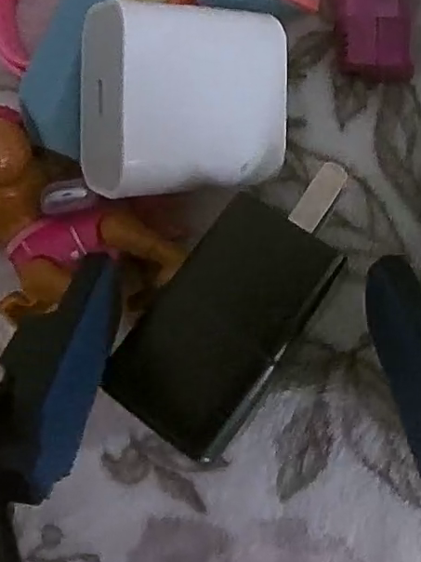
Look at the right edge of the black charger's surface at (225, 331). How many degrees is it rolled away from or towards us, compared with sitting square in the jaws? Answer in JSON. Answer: {"direction": "towards", "degrees": 11}
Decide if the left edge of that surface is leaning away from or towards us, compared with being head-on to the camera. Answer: away
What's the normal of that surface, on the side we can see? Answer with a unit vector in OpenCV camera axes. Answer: x=-0.23, y=-0.07, z=-0.97
